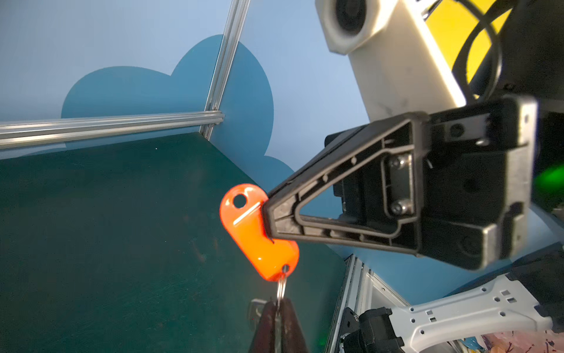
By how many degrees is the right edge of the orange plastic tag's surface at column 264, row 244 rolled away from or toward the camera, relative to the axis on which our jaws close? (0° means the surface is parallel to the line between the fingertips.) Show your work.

Normal (right, down, forward): x=0.30, y=0.04, z=-0.95
Line between the fingertips: x=1.00, y=0.00, z=0.03
Result: 16° away

